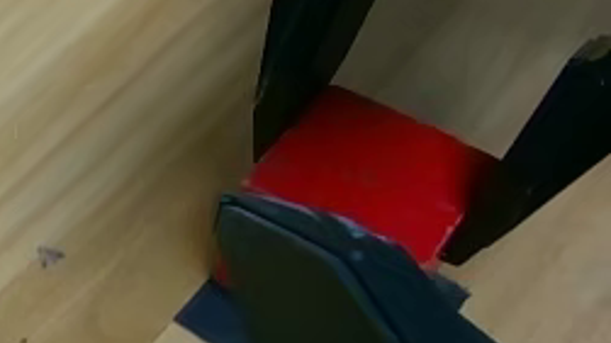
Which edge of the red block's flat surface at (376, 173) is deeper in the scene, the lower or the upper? the upper edge
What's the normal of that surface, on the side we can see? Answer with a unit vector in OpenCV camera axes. x=0.21, y=-0.63, z=-0.74
